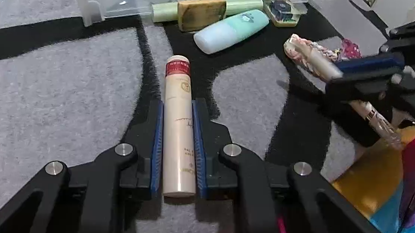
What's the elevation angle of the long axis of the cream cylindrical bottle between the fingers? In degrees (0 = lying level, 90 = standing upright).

4°

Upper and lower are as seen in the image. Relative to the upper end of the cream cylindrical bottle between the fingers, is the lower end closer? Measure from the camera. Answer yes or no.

Yes

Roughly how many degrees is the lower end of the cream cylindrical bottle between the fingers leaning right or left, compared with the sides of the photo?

2° right

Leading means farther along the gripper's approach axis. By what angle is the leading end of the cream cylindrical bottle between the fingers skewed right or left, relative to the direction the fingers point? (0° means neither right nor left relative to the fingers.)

1° left

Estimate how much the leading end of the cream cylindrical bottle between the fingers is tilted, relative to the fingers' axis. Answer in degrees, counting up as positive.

24

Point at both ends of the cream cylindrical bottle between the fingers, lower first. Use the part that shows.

(180, 202) and (176, 55)

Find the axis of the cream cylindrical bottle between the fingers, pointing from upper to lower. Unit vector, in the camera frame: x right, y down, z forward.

[0.11, 0.84, -0.54]

